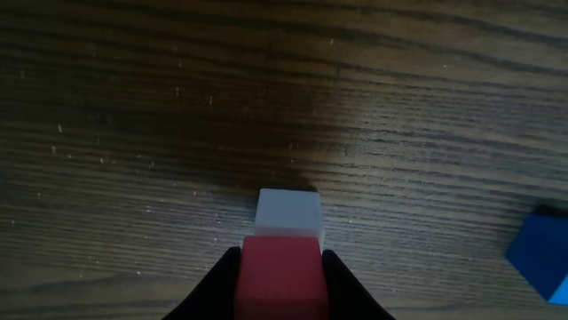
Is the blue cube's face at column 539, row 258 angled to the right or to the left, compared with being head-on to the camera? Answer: left
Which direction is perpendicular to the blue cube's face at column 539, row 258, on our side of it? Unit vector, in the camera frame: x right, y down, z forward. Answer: [-0.99, -0.15, -0.01]
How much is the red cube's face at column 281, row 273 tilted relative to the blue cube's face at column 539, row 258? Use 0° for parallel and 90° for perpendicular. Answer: 84 degrees
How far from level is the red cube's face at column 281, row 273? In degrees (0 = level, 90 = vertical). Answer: 89 degrees
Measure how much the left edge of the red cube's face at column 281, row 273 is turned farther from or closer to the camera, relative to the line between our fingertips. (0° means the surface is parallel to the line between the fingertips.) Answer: 2 degrees closer
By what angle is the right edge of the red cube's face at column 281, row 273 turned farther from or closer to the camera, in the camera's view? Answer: 2 degrees farther
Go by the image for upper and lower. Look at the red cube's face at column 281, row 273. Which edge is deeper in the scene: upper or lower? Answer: upper
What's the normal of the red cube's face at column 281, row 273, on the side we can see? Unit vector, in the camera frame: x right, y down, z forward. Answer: [0.03, -0.90, -0.43]
